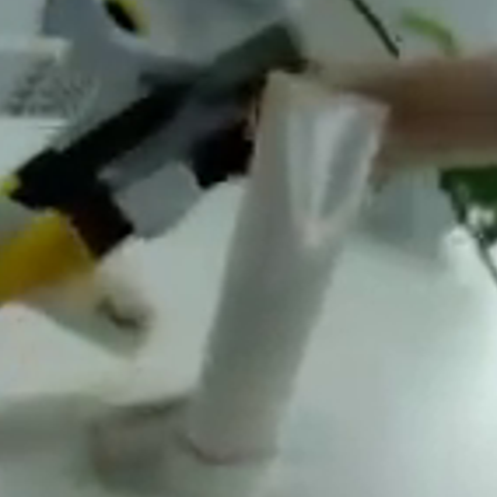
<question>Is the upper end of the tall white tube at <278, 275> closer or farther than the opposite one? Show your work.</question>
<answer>Ends: upper <328, 85>; lower <222, 468>
Axis, lower to upper (right, down, forward): [0.25, -0.94, -0.23]
Result: Closer.</answer>
